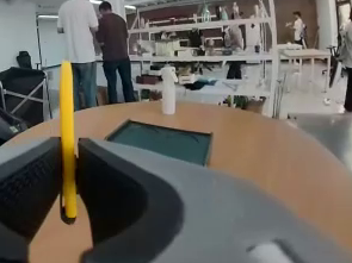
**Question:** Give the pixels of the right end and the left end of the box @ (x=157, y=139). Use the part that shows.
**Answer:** (x=210, y=150) and (x=109, y=127)

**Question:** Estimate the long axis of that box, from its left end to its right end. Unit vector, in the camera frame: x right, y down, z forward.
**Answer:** [0.96, 0.18, -0.20]

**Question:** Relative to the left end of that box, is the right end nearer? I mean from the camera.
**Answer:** Yes

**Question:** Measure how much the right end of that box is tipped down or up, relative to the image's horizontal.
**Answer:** 13° down

